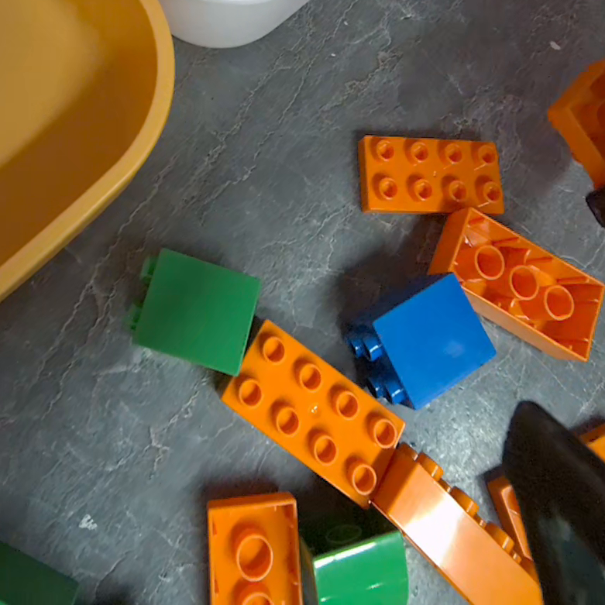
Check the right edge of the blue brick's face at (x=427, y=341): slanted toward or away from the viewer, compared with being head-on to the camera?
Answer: away from the viewer
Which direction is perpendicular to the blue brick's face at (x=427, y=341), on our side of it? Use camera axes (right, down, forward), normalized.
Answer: (0.22, -0.05, -0.97)
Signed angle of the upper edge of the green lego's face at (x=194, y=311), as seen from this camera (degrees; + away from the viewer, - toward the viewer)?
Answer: 1
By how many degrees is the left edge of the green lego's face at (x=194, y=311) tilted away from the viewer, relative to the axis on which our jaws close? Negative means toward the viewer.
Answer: -6
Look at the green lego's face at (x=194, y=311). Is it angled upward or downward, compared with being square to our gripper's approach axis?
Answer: upward
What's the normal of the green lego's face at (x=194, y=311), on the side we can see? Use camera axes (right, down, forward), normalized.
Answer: (0.22, -0.04, -0.98)
